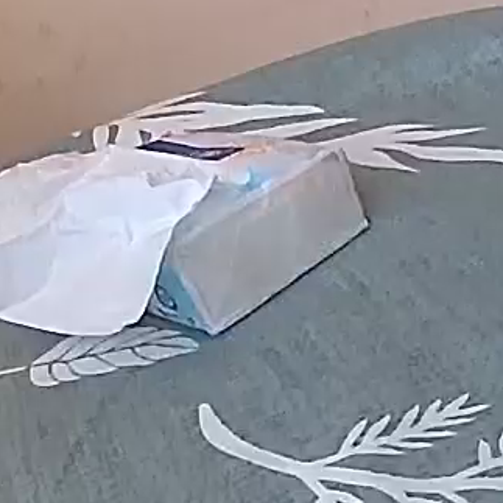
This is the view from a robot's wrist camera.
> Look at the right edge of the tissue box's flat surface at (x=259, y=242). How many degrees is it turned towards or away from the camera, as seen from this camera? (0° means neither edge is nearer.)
Away from the camera by 38°
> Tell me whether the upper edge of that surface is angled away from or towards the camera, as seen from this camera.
Towards the camera
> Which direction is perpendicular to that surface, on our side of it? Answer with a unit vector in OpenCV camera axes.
(0.61, 0.12, -0.79)
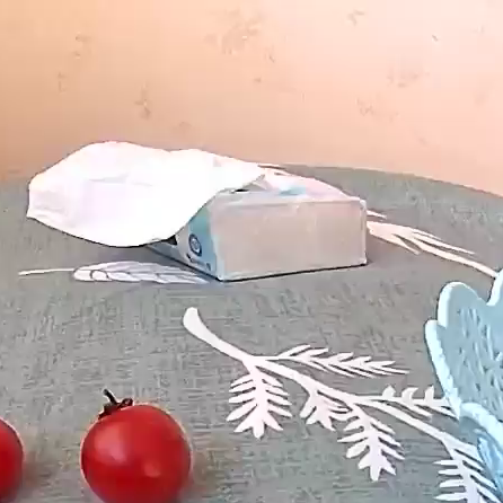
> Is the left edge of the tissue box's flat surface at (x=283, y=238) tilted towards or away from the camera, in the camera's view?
Towards the camera
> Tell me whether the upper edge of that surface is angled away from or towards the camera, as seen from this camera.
Towards the camera
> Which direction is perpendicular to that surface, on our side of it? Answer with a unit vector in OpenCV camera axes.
(0.49, 0.20, -0.85)
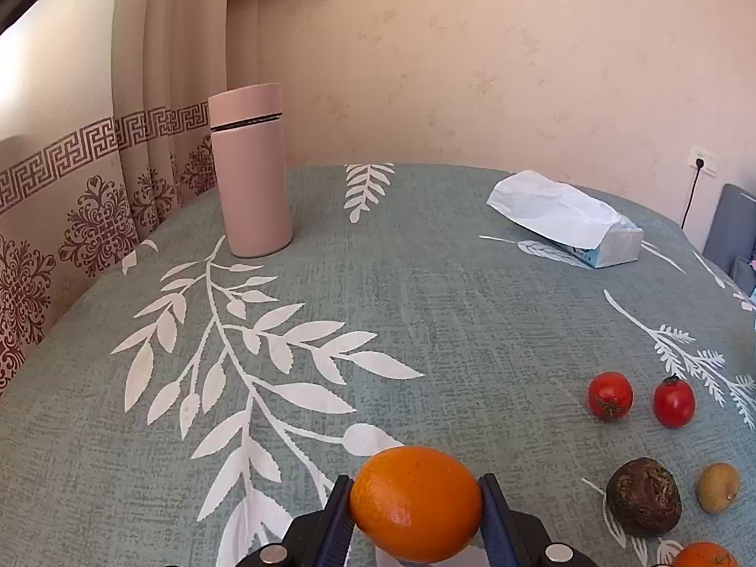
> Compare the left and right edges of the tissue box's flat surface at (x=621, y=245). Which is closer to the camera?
The left edge
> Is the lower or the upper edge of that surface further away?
The lower edge
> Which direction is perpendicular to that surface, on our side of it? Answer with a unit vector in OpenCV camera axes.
(0.42, 0.36, -0.83)
